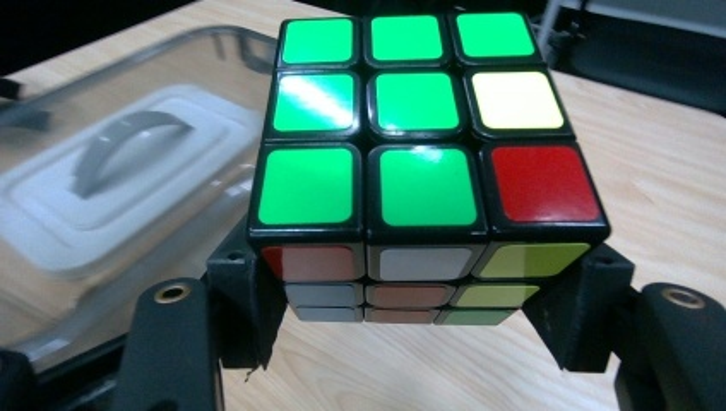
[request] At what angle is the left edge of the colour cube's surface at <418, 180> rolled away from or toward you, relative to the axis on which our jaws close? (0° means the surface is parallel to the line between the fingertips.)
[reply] away from me by 3°
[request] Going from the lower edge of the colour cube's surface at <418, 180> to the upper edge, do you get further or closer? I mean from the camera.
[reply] further
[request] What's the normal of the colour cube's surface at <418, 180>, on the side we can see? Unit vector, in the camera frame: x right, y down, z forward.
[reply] (-0.05, -0.42, -0.90)
